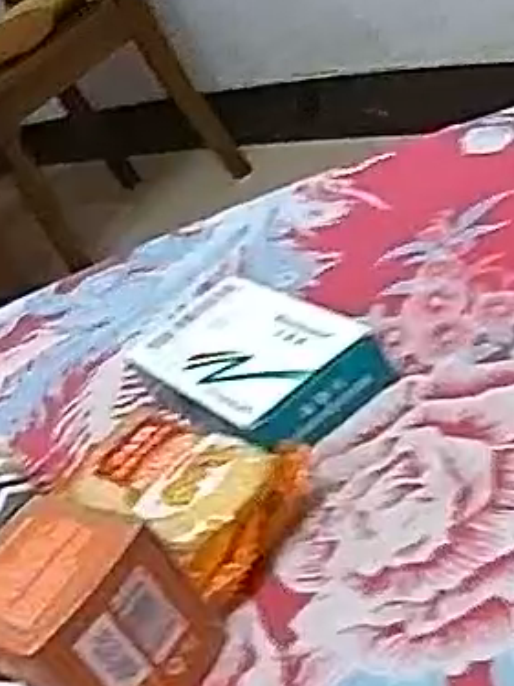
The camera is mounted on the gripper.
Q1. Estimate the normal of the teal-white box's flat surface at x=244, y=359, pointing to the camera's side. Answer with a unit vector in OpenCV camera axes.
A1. (-0.43, -0.77, -0.47)

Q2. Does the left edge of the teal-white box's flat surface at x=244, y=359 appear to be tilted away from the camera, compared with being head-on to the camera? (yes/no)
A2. yes

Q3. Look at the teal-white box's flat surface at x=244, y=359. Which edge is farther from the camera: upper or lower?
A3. upper

